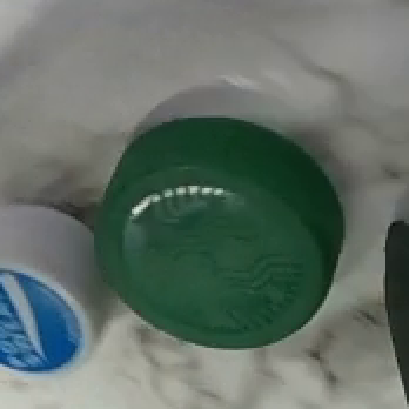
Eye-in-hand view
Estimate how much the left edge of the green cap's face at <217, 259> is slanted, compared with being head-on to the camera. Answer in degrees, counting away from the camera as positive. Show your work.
Normal (right, down, forward): [-0.19, 0.53, -0.83]
Result: 13
